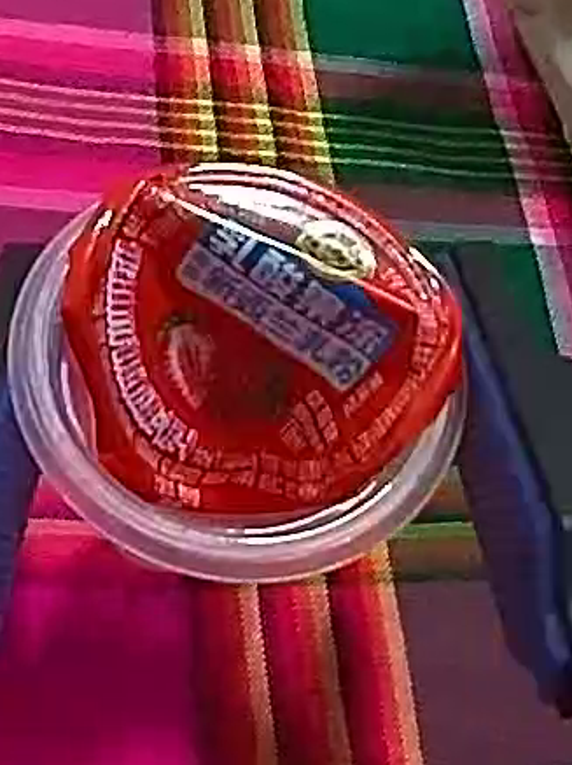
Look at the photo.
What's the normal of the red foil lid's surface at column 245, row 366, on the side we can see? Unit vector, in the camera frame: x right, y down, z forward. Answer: x=0.05, y=0.07, z=-1.00
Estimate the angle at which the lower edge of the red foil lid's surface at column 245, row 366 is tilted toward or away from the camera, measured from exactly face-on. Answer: Away by 3 deg.
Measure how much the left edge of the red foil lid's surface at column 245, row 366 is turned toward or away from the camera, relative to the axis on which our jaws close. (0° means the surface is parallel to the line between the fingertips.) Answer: 0 deg.
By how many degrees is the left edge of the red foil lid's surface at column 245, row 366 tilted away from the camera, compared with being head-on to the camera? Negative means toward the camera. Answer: -1
